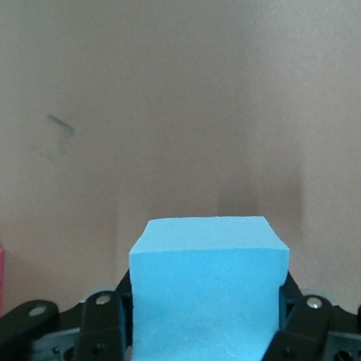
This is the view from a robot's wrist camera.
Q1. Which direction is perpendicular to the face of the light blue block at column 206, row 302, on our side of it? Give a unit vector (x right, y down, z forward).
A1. [-0.08, 0.12, -0.99]

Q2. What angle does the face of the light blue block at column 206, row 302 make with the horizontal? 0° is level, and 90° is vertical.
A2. 9°

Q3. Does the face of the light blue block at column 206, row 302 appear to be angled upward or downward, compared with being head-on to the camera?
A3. Downward

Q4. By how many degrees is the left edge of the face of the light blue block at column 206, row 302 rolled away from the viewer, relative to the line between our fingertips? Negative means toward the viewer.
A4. -4

